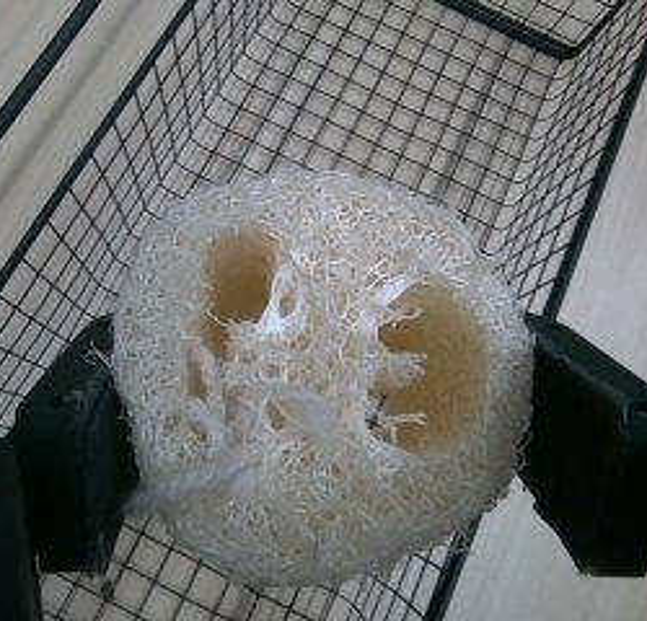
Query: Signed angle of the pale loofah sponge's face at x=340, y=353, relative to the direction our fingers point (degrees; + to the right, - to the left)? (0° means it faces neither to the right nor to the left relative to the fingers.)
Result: 7
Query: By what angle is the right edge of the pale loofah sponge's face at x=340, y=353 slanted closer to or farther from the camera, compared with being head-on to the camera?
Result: 13° farther from the camera
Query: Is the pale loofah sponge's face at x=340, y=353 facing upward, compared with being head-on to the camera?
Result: yes
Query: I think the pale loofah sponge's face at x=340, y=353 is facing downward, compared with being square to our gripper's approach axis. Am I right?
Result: no
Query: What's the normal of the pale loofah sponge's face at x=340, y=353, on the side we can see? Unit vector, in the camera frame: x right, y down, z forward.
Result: [0.18, -0.30, -0.94]
